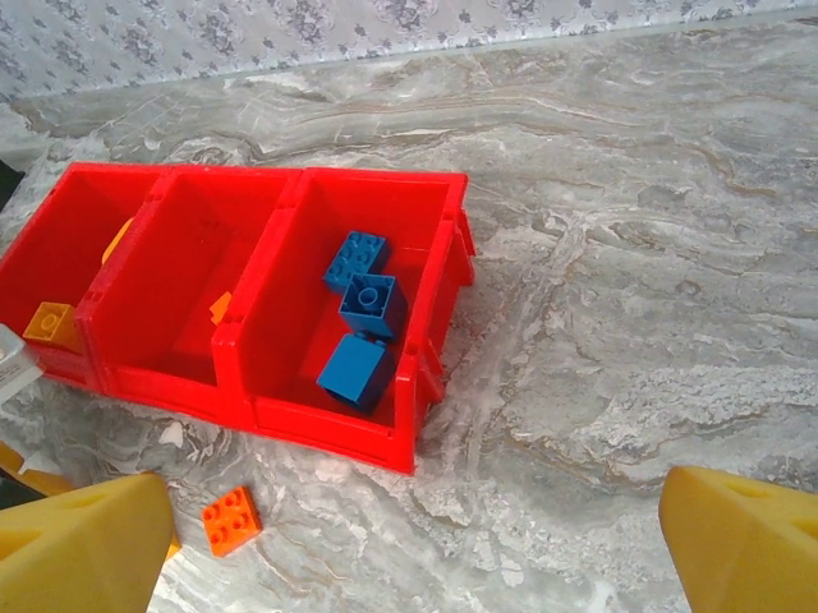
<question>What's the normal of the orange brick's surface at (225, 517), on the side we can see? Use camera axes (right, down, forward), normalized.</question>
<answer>x=-0.25, y=-0.46, z=-0.85</answer>
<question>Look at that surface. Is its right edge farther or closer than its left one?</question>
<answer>closer</answer>
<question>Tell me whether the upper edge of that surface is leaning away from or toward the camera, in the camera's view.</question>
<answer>away</answer>
